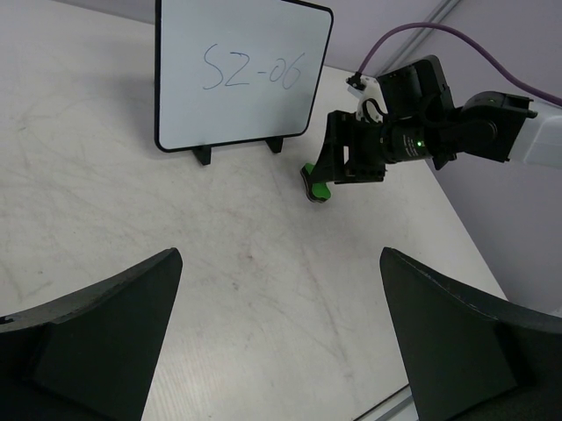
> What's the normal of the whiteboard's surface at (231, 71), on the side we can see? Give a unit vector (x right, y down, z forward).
[0.67, 0.49, -0.56]
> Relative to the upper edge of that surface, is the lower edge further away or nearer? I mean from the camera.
further away
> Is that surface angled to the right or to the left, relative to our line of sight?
right
